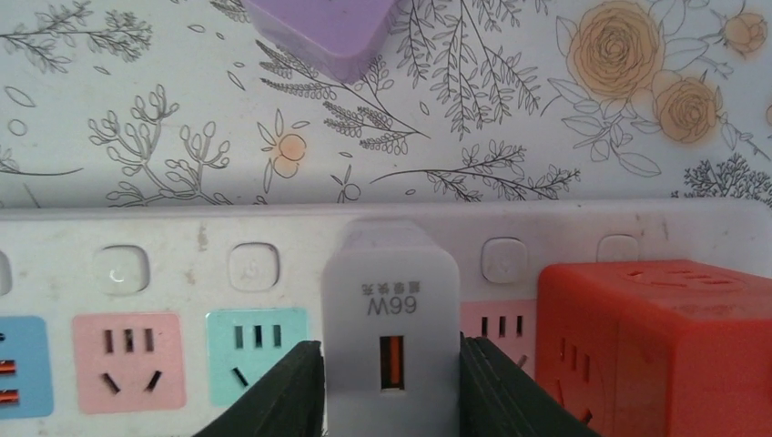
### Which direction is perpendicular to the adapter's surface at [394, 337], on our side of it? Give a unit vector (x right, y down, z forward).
(0.07, 0.10, -0.99)

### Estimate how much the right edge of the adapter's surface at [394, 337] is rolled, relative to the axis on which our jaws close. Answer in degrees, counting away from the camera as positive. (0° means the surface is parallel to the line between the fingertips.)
6

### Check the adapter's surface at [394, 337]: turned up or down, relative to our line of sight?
down

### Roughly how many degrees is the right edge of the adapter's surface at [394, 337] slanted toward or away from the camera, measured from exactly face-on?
away by 6°

